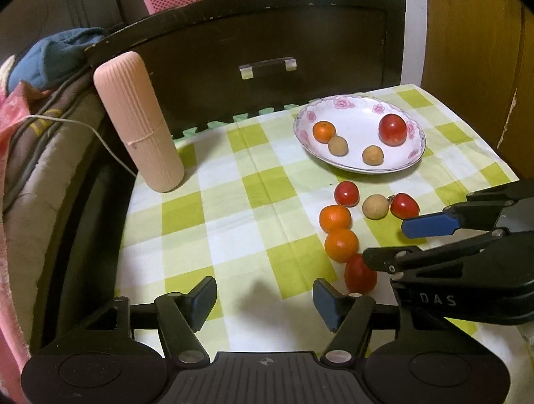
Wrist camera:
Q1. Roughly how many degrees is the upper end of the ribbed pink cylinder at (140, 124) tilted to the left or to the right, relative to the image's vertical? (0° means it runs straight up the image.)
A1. 26 degrees left

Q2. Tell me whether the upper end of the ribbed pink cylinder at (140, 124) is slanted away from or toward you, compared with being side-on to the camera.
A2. Toward

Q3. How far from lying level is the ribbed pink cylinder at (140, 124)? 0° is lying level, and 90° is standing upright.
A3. 90 degrees

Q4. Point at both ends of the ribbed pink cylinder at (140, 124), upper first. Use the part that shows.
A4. (111, 59) and (174, 190)

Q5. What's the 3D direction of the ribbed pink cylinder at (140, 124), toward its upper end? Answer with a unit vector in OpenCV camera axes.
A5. x=-0.12, y=-0.64, z=-0.76

